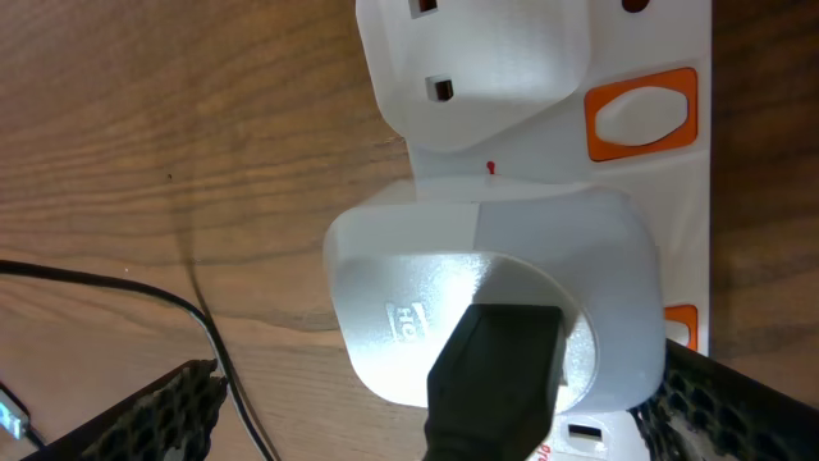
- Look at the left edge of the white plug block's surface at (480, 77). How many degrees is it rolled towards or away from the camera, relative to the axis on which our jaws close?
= 25° away from the camera.
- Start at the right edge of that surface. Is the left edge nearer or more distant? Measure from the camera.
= More distant.
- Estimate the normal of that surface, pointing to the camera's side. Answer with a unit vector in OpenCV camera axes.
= x=-0.42, y=0.36, z=-0.83
